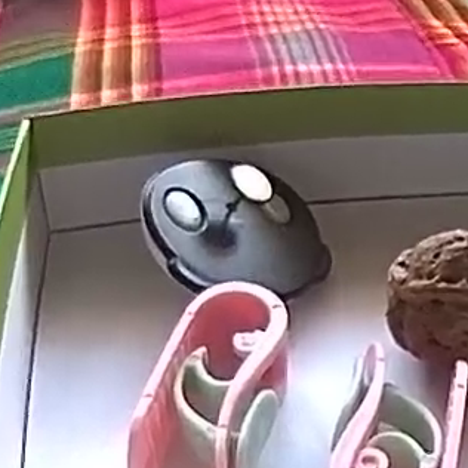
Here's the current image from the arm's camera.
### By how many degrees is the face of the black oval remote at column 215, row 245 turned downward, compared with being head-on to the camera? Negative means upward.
-41

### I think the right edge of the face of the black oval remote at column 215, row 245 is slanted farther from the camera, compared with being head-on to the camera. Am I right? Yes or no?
Yes.

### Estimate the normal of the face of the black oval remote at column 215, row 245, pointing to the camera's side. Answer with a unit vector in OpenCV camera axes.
(0.40, -0.61, -0.69)

